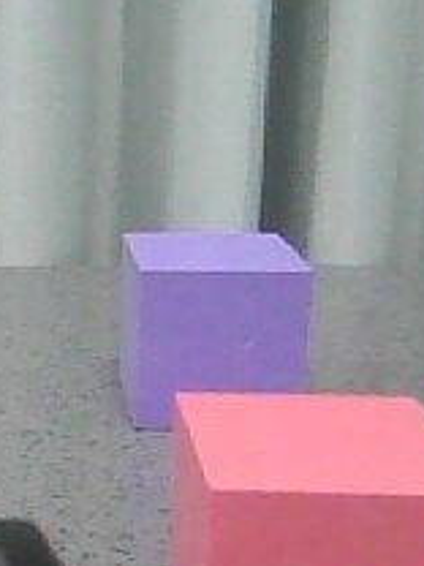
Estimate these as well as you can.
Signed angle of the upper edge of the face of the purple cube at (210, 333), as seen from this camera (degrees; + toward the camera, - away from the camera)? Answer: 20
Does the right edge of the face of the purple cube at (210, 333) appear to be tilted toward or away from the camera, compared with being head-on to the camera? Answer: away
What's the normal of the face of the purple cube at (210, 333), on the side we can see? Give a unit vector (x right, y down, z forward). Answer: x=0.15, y=0.31, z=-0.94
